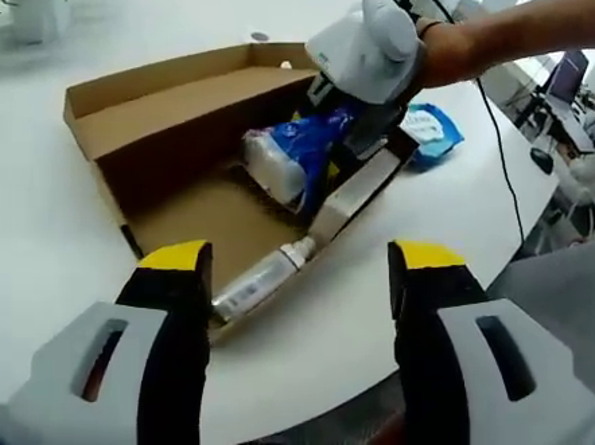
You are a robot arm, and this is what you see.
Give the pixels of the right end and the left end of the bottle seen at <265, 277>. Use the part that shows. <312, 238> and <216, 313>
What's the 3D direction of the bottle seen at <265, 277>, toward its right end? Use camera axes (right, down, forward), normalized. (0.67, -0.54, 0.52)
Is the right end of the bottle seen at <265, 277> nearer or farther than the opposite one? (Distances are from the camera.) Farther
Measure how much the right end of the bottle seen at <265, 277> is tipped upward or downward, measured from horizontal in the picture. 38° up
